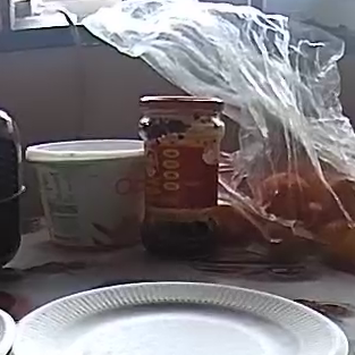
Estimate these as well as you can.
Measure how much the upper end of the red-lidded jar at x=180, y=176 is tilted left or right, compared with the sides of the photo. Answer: right by 1°
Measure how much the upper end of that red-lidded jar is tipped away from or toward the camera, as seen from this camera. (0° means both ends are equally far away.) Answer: toward the camera by 8°
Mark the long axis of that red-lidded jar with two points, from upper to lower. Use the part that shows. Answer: x=182, y=96 and x=178, y=256
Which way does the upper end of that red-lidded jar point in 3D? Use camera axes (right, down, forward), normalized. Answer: (0.03, -0.99, -0.15)
